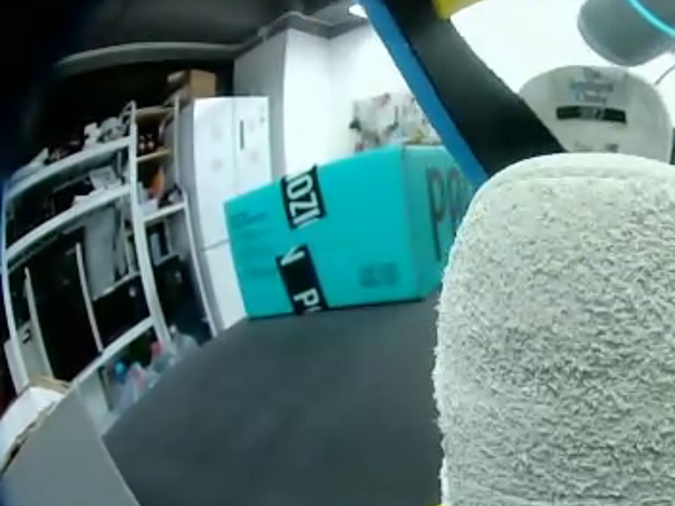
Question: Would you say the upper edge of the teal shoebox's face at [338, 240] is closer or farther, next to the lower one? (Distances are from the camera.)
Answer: Closer

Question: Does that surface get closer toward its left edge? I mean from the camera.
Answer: No

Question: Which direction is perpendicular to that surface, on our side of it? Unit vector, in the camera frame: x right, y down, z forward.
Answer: x=-0.55, y=0.24, z=-0.80

